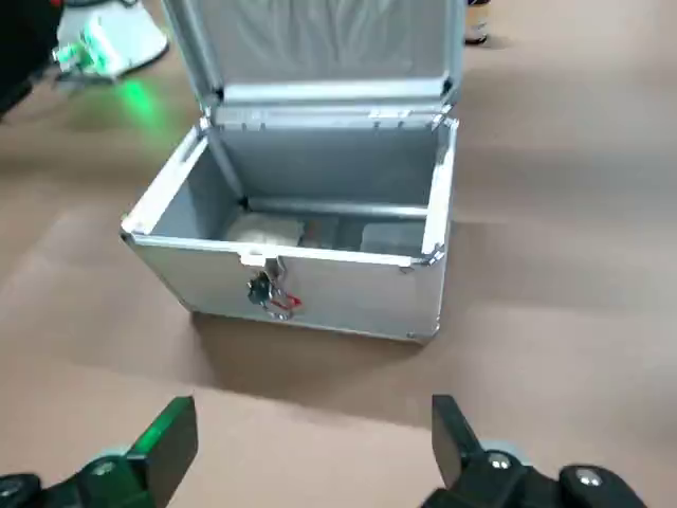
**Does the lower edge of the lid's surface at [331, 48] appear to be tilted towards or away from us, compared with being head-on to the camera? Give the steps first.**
Normal (right, down, forward): [-0.22, 0.74, -0.63]
Result: away

